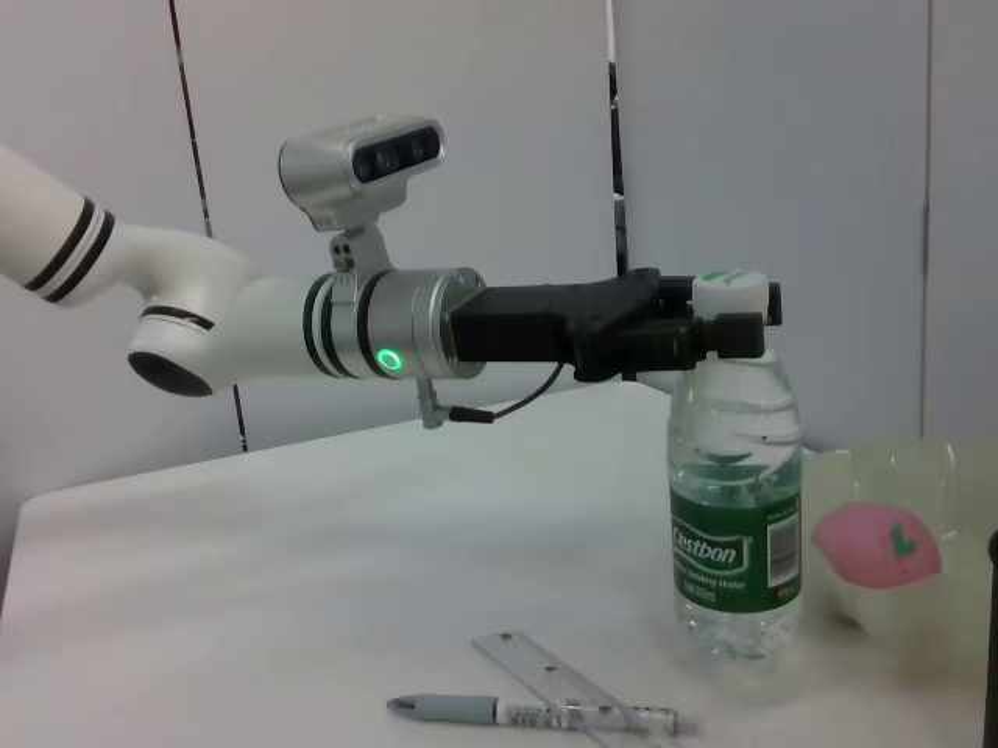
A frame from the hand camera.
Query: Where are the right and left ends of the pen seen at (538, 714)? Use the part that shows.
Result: (693, 723) and (387, 705)
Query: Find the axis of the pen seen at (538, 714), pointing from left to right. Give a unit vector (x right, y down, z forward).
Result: x=0.98, y=-0.02, z=-0.21
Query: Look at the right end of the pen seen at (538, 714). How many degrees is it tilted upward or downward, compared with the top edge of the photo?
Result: down by 3°
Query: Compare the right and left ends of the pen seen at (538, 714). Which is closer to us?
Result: right
